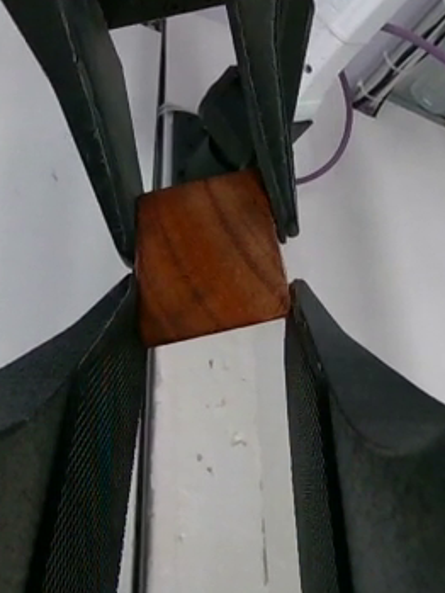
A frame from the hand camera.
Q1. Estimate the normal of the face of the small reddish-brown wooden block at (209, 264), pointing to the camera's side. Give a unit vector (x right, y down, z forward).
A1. (-0.15, -0.59, -0.79)

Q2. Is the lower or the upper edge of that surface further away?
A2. the upper edge

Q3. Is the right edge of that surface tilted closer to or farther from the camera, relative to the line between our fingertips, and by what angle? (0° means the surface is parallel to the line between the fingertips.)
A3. 8° closer to the camera

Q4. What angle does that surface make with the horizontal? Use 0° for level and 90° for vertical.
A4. 38°

